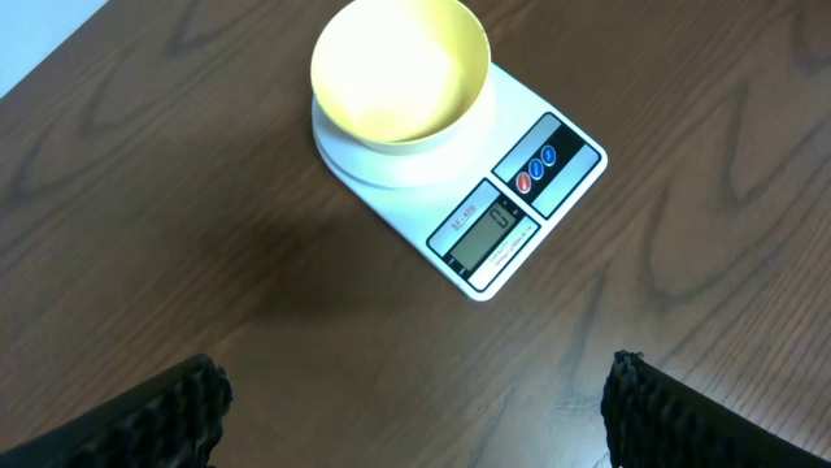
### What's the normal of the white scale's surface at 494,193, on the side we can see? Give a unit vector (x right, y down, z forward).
[-0.03, -0.19, -0.98]

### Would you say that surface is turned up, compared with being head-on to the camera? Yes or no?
yes

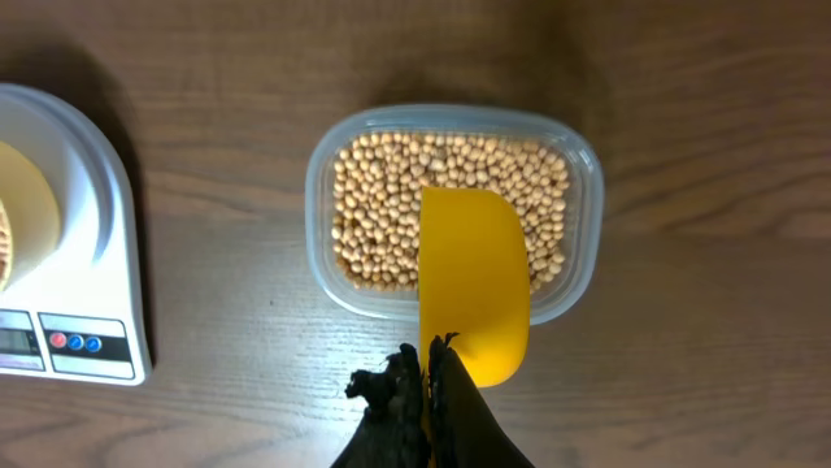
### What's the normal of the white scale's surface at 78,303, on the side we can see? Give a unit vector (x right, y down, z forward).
[-0.06, 0.34, -0.94]

